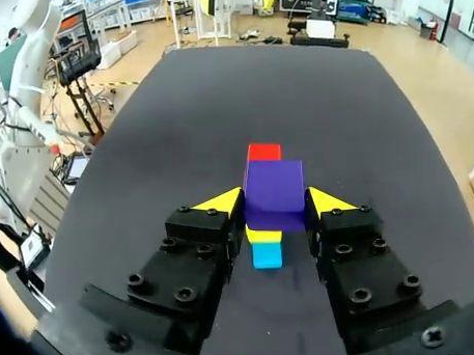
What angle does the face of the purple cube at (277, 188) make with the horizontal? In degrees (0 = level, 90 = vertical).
3 degrees
